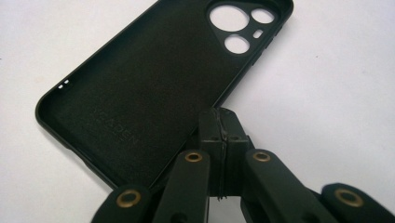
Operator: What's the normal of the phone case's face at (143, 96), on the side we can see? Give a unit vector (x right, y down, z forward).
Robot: (0.08, -0.38, -0.92)
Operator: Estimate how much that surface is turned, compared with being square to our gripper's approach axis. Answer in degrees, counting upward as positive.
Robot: 40
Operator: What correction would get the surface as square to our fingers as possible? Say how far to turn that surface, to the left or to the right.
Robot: turn it 5° left
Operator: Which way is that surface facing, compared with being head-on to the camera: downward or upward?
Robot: up
